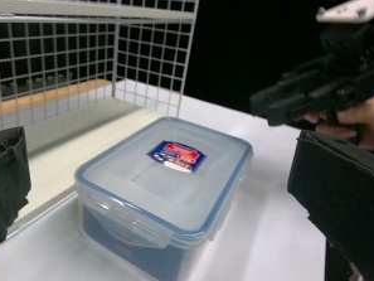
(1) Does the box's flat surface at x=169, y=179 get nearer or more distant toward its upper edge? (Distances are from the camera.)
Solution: more distant
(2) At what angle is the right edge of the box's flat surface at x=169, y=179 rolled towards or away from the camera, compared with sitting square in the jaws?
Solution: away by 6°
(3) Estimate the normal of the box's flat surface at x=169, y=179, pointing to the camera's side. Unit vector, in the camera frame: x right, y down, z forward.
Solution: x=0.19, y=-0.88, z=-0.44
